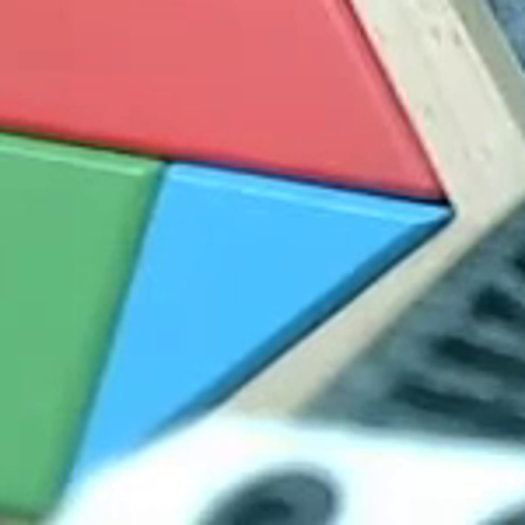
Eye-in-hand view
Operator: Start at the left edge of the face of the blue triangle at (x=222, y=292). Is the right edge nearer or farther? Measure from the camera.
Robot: Nearer.
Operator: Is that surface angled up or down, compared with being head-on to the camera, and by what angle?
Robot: Up by 3 degrees.
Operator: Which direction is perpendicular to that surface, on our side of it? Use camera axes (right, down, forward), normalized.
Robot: [-0.61, -0.06, -0.79]
